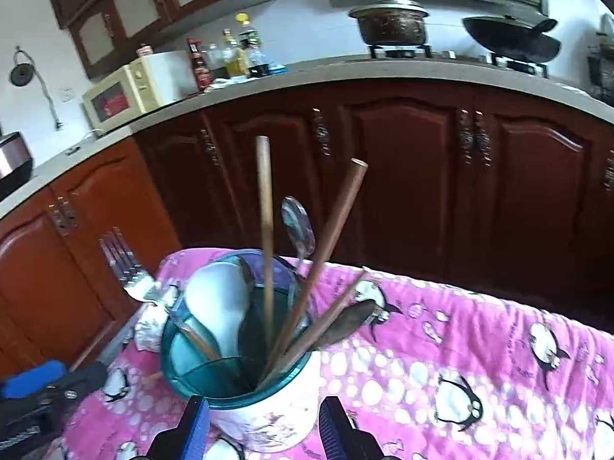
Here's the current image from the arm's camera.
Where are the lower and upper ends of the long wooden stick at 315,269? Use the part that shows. 266,377 and 361,161
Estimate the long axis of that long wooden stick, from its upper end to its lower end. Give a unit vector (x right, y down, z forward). [-0.30, 0.80, 0.51]
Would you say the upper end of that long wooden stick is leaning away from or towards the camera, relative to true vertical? towards
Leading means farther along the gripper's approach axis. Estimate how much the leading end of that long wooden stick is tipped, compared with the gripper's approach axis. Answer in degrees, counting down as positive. 53
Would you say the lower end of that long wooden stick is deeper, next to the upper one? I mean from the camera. yes
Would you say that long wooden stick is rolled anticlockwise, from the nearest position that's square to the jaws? no
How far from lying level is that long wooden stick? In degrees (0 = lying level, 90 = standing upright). 63°
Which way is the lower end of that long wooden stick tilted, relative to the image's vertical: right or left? left
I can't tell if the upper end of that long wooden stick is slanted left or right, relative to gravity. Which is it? right
